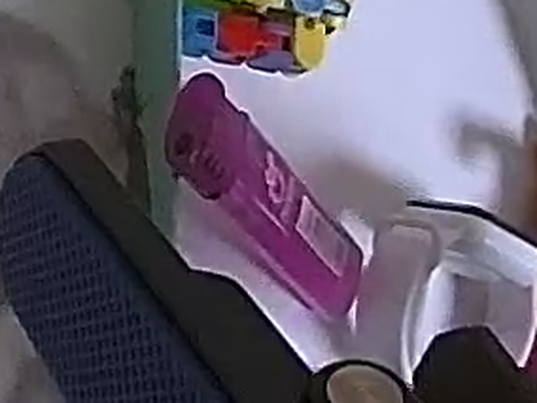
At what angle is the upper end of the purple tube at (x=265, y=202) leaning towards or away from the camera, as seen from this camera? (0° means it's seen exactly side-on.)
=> 48° towards
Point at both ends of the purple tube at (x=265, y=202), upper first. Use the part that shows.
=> (x=169, y=99) and (x=358, y=306)
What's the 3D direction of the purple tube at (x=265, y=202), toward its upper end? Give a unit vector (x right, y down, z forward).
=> [-0.47, -0.49, -0.73]
